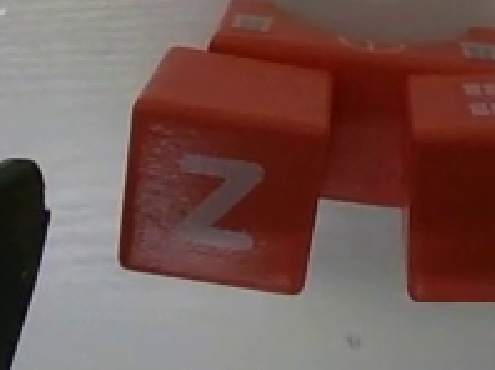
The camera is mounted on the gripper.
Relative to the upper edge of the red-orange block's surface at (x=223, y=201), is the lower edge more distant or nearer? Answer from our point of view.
More distant.
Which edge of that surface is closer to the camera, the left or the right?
The right edge.
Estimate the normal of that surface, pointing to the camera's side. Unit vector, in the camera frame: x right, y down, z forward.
[-0.14, 0.37, -0.92]
